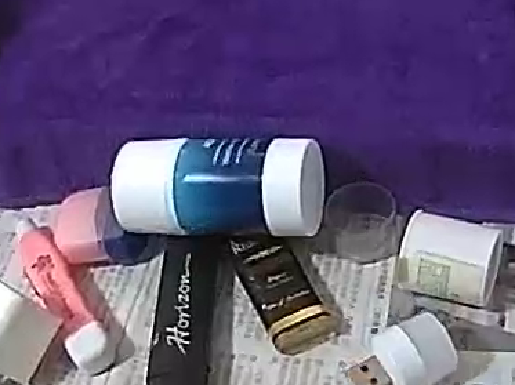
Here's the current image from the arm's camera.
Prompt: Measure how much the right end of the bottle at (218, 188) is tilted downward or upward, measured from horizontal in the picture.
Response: 1° downward

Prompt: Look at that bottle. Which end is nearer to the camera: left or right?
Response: the right end

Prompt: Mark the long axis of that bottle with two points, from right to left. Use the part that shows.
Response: (325, 190) and (111, 186)

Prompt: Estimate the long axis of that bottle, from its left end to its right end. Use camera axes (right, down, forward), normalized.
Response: x=0.95, y=0.02, z=-0.32

